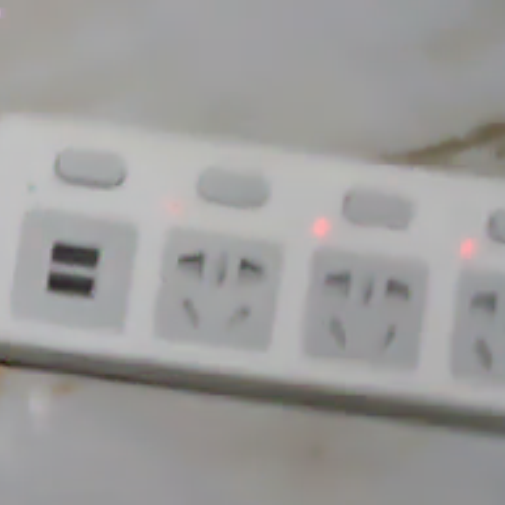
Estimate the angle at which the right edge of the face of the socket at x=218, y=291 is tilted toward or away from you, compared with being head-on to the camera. 15 degrees away
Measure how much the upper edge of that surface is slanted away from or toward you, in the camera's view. 11 degrees away
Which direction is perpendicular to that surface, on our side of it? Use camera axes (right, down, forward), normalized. (0.29, -0.21, -0.94)
